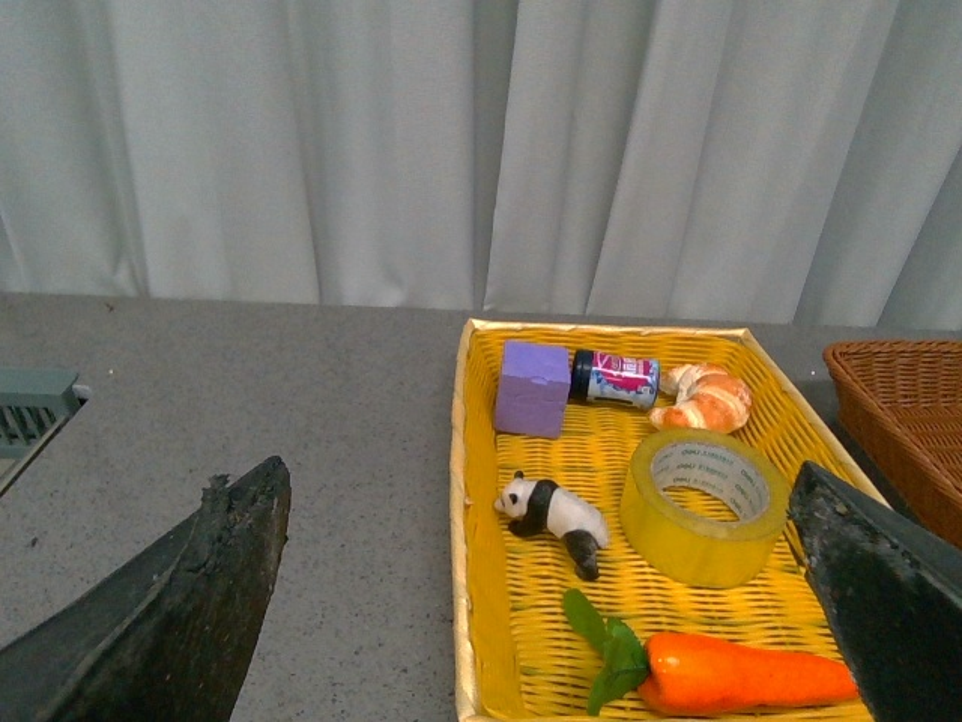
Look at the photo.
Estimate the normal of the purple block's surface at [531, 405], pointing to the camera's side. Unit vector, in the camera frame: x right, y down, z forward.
x=-0.06, y=0.54, z=-0.84

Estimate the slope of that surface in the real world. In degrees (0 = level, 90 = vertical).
89°

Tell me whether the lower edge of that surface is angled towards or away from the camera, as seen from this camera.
away

